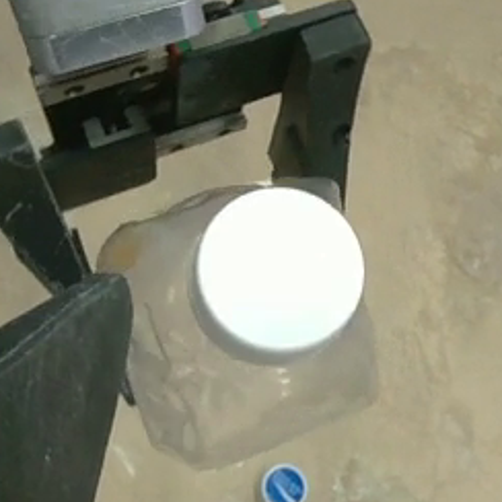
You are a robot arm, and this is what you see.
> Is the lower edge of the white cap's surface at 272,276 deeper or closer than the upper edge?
Closer.
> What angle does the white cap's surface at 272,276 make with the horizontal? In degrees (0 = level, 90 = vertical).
14°.
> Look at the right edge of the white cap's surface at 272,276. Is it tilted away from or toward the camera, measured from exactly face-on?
Away from the camera.
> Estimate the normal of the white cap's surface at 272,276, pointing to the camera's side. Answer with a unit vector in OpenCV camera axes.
x=0.11, y=-0.26, z=-0.96
